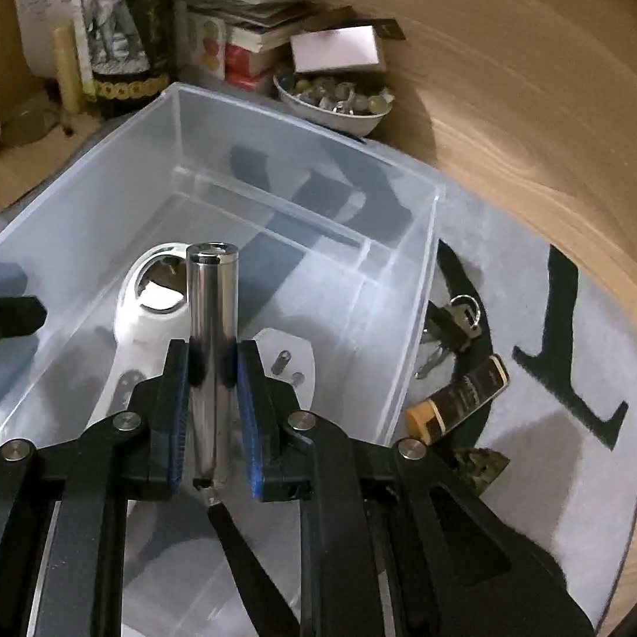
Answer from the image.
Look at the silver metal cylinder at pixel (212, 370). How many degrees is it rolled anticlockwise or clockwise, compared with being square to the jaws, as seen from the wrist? 0 degrees
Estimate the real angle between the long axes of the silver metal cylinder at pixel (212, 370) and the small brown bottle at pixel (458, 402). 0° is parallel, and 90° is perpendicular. 77 degrees
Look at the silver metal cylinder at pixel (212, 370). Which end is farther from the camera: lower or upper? Lower
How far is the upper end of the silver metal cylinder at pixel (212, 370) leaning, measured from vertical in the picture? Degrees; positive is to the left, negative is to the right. -1
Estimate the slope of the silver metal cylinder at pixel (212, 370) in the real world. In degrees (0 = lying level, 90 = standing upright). 47 degrees
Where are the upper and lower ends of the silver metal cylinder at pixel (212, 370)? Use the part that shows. (213, 241) and (210, 497)
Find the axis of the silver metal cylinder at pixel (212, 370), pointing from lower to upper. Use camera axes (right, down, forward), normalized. [0.09, -0.94, -0.34]
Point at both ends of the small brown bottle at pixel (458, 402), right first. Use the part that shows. (504, 364) and (409, 436)
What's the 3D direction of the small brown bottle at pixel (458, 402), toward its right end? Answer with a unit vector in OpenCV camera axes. [0.85, -0.31, 0.42]
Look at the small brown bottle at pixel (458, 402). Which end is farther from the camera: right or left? Right
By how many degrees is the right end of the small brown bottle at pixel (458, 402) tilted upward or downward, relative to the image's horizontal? 37 degrees up
